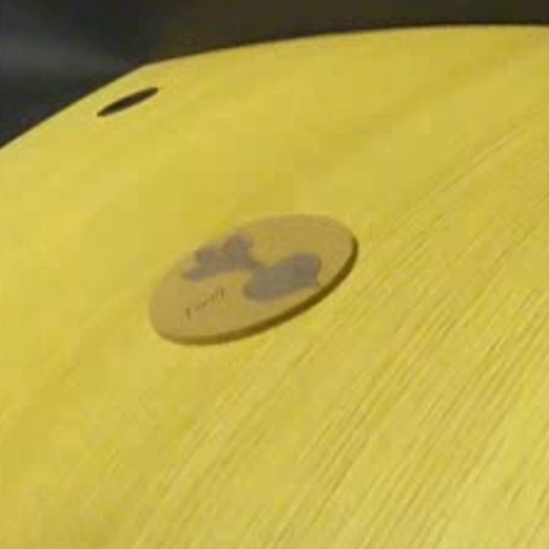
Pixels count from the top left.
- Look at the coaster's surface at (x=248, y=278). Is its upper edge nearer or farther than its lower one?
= farther
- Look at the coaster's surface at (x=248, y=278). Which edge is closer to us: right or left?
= right
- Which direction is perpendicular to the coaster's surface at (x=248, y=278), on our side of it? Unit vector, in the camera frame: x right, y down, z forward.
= [-0.32, -0.79, -0.52]
